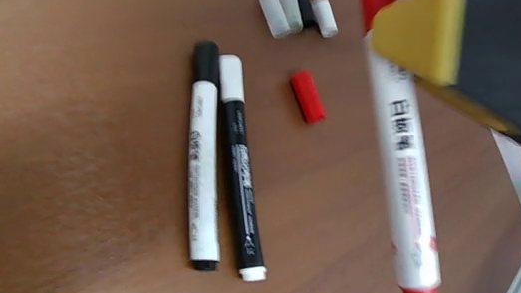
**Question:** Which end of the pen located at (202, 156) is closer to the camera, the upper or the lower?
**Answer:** The lower end

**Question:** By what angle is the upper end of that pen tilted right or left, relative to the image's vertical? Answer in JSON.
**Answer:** {"direction": "right", "degrees": 1}

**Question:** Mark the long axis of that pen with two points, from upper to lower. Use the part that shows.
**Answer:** (209, 41) and (205, 270)

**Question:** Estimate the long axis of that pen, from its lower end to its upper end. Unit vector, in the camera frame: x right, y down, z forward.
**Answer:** (-0.03, -0.93, 0.37)

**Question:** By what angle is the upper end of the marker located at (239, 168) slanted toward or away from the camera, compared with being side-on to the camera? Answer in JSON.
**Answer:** {"direction": "away", "degrees": 17}

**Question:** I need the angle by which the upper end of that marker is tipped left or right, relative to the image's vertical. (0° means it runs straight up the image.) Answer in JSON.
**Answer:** {"direction": "left", "degrees": 5}

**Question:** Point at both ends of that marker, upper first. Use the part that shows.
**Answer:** (232, 54) and (253, 280)

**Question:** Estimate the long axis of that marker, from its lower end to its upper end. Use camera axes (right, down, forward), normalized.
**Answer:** (-0.10, -0.94, 0.32)

